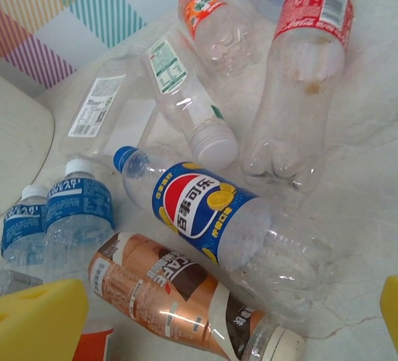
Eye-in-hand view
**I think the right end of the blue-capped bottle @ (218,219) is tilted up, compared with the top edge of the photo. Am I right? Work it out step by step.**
Ends: right (321,291); left (118,150)
Result: No

